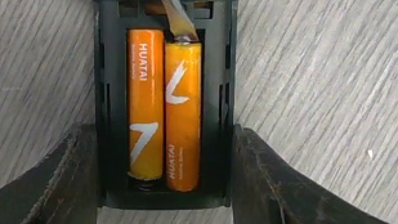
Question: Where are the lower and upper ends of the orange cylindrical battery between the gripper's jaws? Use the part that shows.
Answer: 181,191 and 185,43

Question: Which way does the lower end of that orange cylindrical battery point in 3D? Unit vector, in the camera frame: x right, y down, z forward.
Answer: x=-0.03, y=0.98, z=0.21

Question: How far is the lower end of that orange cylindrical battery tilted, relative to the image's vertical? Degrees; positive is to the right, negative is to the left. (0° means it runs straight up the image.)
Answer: -1

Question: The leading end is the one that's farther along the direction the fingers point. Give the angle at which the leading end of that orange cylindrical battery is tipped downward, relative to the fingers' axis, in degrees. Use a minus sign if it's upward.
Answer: -48

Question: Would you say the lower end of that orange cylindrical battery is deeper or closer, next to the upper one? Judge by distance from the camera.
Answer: Deeper

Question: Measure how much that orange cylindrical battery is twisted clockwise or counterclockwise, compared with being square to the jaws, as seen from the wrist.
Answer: 1 deg CW

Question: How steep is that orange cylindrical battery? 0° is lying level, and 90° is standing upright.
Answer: 1 deg

